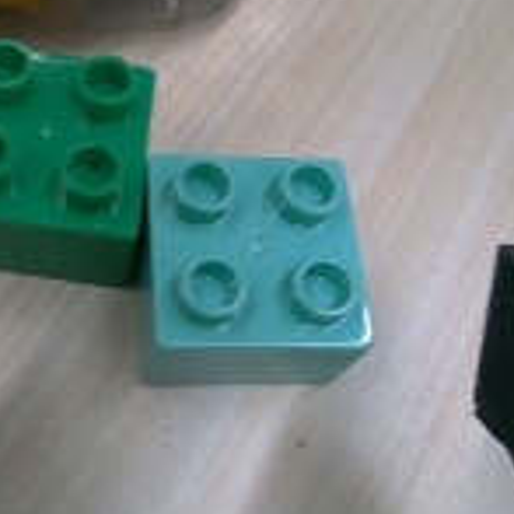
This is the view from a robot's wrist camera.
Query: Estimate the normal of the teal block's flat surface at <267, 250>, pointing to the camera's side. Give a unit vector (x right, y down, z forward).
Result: (0.22, -0.40, -0.89)
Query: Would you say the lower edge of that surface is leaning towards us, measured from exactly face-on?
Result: yes
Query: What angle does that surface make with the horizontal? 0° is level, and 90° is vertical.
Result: 2°
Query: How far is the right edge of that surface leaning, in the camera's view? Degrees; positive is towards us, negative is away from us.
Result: -14
